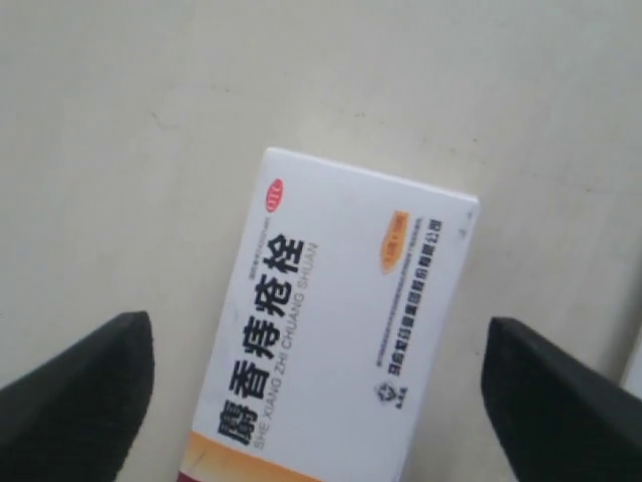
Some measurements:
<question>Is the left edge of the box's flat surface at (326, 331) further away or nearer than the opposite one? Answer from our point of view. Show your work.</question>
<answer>Normal (right, down, forward): [-0.20, 0.03, -0.98]
Result: further away</answer>
